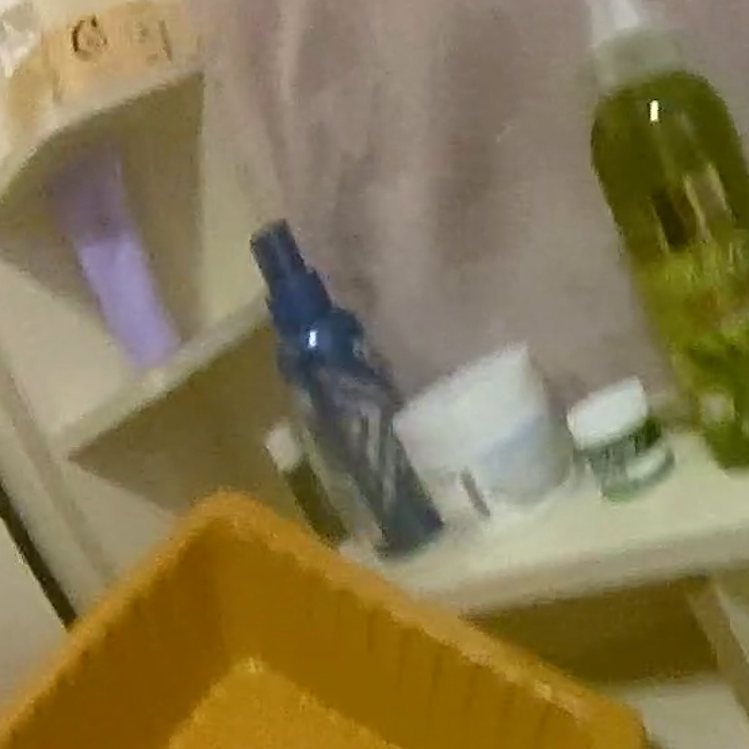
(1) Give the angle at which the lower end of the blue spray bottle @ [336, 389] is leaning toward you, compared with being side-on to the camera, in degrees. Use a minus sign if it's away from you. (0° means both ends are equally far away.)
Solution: 1
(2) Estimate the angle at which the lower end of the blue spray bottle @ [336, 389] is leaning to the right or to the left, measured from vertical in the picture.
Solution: 25 degrees right
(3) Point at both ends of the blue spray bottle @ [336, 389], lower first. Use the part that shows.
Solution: [416, 549] and [267, 226]
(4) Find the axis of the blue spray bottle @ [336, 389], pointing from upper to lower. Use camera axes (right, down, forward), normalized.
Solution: [0.46, 0.89, -0.01]
